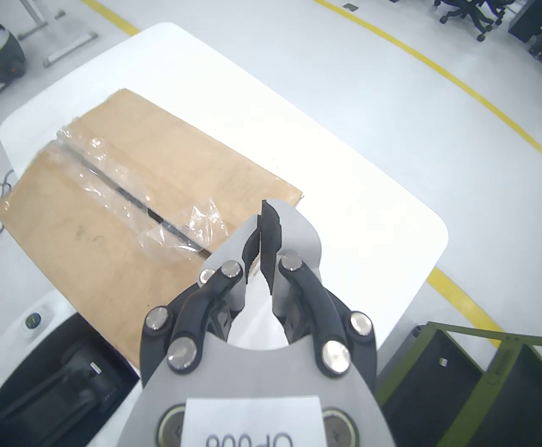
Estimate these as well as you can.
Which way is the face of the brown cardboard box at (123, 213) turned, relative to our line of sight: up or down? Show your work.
Normal (right, down, forward): [0.05, -0.30, -0.95]
Result: Up
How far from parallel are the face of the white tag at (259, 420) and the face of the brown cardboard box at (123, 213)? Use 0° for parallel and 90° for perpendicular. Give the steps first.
Normal (right, down, forward): [0.03, -0.80, -0.60]
Other normal: [0.05, -0.30, -0.95]
Result: 36°
